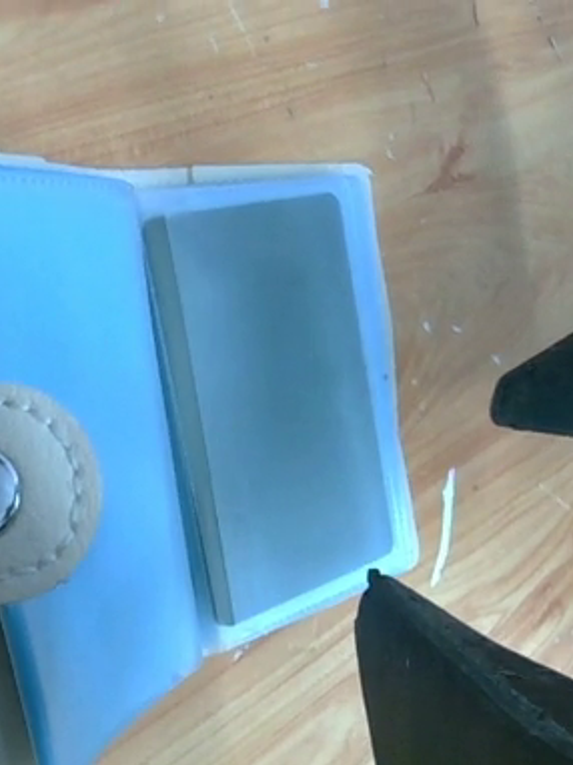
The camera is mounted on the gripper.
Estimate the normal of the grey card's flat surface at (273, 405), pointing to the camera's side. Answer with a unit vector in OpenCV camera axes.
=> [0.69, -0.05, -0.73]
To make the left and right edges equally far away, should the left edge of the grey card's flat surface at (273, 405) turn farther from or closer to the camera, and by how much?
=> turn it 43 degrees farther from the camera
